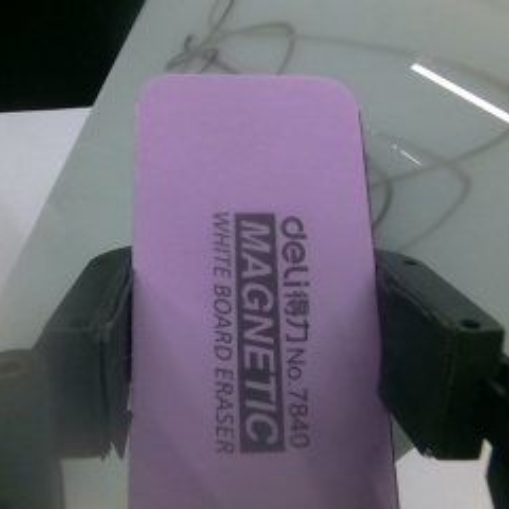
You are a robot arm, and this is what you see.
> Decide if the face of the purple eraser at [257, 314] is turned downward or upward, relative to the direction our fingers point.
upward
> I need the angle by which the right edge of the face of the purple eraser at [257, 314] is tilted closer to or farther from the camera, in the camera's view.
farther from the camera by 6 degrees
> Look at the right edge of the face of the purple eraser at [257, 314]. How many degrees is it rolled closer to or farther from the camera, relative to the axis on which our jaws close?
closer to the camera by 1 degree
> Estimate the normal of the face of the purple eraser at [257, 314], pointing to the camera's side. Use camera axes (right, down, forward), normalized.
(0.09, -0.12, -0.99)
